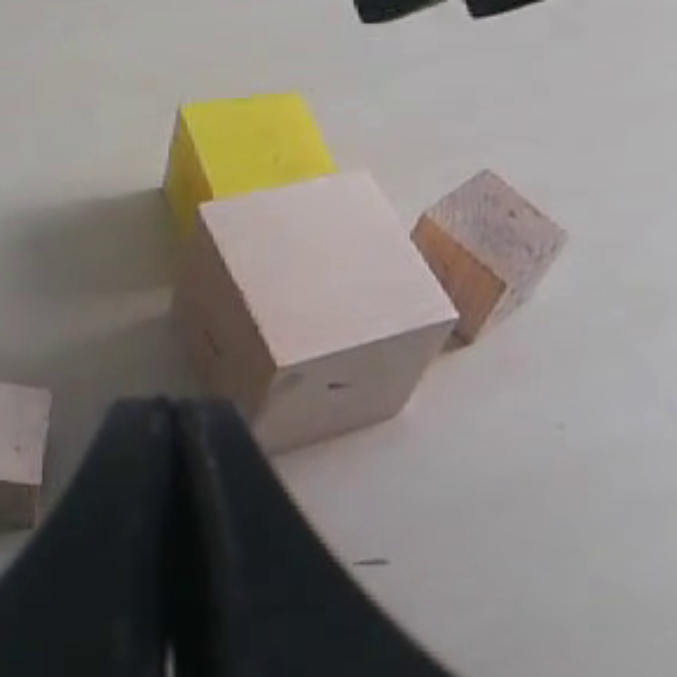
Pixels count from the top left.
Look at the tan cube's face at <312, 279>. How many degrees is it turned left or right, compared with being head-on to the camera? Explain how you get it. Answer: Normal (right, down, forward): x=0.26, y=-0.54, z=-0.80
Result: right by 17 degrees
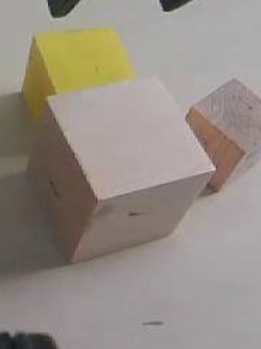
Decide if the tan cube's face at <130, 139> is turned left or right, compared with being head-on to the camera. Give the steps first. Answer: Normal (right, down, forward): x=0.28, y=-0.57, z=-0.77
Result: right
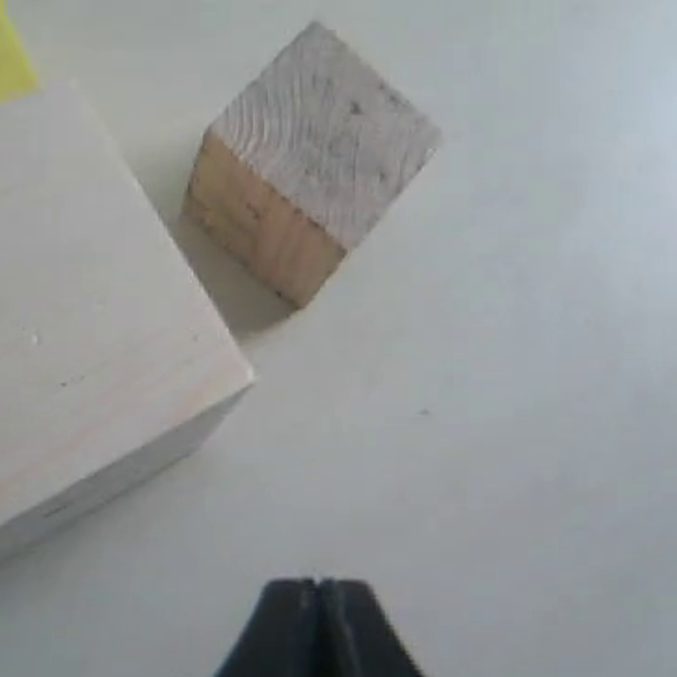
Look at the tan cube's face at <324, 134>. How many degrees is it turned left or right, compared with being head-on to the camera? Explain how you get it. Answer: Normal (right, down, forward): x=0.30, y=-0.27, z=-0.92
Result: right by 19 degrees
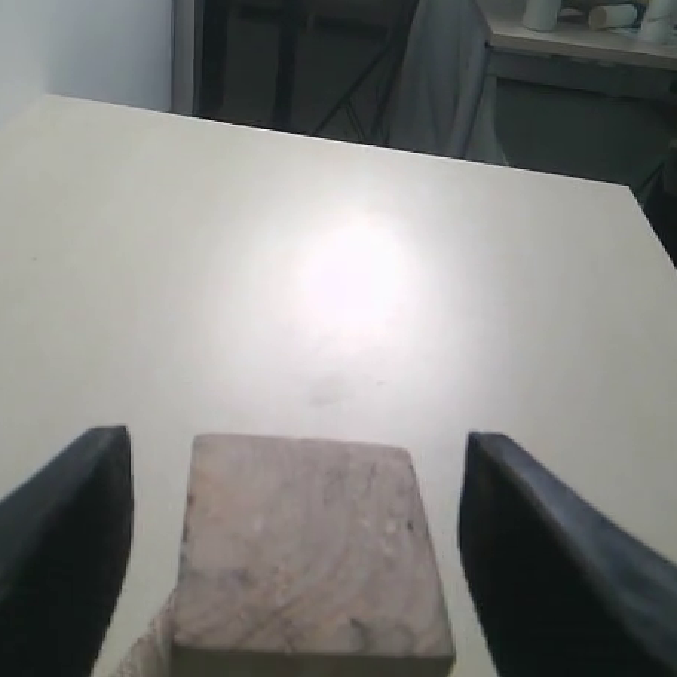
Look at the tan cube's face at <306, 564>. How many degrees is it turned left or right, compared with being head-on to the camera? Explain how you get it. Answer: Normal (right, down, forward): x=0.15, y=-0.79, z=-0.59
Result: right by 9 degrees
